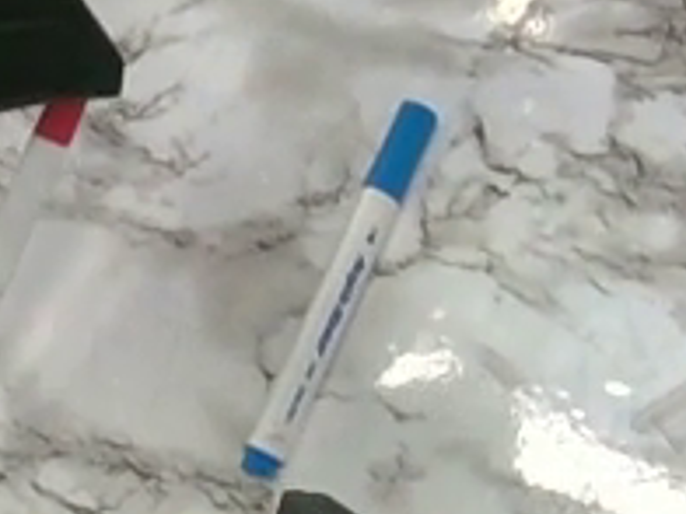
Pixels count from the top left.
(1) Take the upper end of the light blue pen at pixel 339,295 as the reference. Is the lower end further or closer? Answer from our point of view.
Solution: closer
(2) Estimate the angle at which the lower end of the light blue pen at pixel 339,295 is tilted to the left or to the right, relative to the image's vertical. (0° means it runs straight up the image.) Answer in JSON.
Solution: {"direction": "left", "degrees": 24}
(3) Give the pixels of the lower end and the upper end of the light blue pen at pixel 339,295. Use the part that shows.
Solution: 257,479 and 424,104
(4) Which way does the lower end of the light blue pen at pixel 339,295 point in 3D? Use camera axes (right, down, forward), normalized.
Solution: (-0.38, 0.89, -0.24)
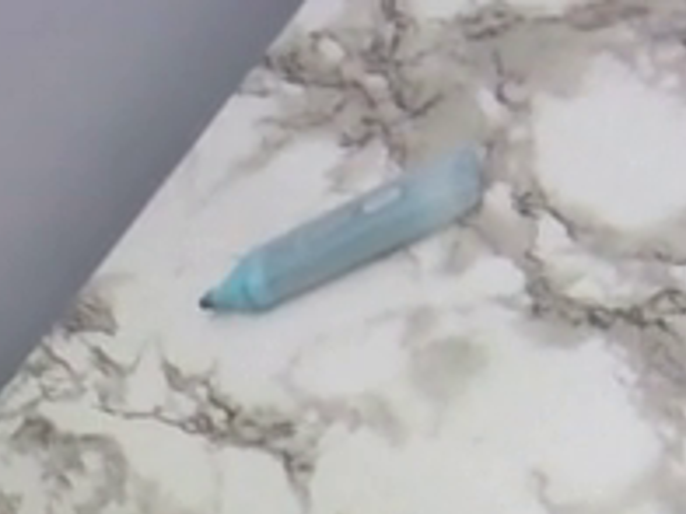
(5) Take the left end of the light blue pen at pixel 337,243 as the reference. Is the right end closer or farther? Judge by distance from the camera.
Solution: closer
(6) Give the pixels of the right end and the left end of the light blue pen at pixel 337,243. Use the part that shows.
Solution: 486,170 and 202,309
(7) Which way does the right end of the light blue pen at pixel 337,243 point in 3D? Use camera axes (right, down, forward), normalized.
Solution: (0.86, -0.36, -0.36)
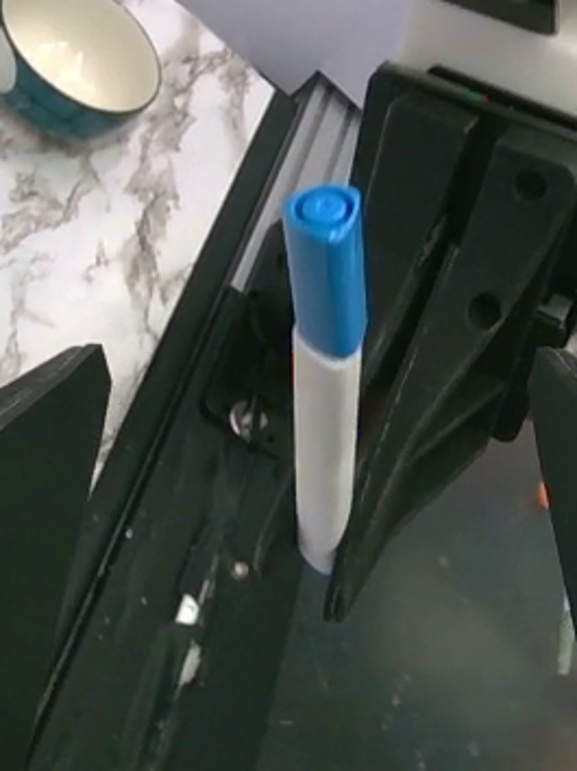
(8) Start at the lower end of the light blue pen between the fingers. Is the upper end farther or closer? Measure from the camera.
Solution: closer
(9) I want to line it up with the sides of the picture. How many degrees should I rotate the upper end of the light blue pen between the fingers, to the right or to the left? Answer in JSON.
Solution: {"turn": "left", "degrees": 1}
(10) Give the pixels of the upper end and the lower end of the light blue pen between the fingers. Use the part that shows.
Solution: 330,186 and 326,573
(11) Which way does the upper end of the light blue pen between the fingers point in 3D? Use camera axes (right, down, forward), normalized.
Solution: (-0.03, -0.58, -0.81)
